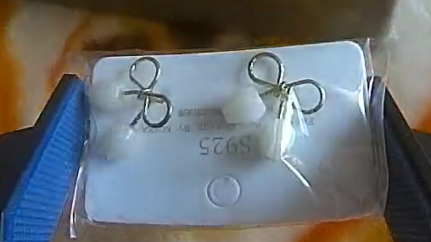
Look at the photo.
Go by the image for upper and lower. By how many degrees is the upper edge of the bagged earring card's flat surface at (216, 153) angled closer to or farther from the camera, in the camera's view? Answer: farther by 6 degrees
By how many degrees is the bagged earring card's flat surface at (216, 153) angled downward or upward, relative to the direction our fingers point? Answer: up by 42 degrees
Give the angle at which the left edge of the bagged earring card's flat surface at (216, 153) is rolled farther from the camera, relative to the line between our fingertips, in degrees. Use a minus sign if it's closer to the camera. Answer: 11
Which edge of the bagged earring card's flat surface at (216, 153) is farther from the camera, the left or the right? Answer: left
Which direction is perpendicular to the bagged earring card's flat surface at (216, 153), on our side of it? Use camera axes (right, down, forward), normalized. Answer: (-0.20, -0.16, -0.97)
